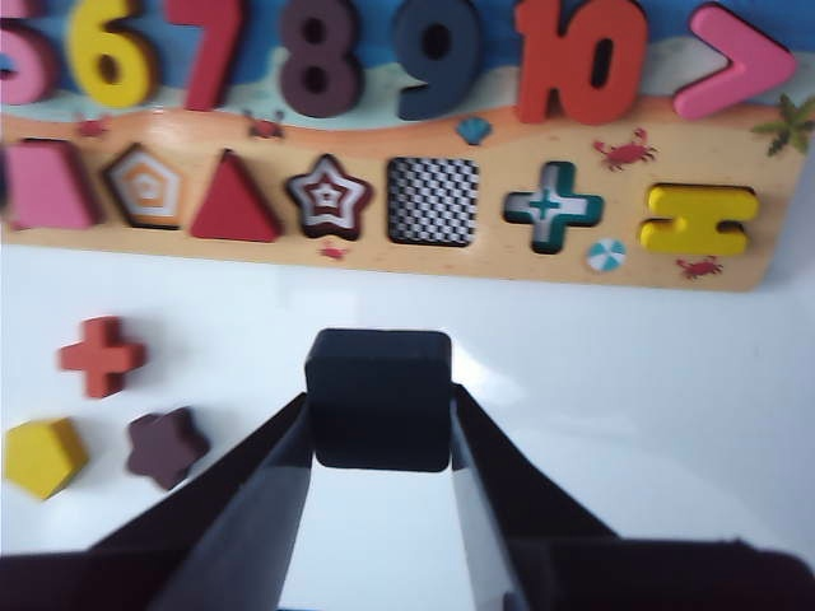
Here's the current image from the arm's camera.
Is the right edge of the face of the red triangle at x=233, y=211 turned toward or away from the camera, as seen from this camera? toward
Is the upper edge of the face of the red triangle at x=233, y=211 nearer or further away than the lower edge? nearer
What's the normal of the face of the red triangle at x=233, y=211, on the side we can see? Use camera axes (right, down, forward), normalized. (-0.14, 0.47, -0.87)
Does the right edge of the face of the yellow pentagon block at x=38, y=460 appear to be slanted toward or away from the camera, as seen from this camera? toward
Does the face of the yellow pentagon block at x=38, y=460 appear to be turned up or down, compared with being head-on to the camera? down
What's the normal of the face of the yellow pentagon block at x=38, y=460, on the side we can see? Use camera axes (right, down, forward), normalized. (-0.11, 0.09, -0.99)
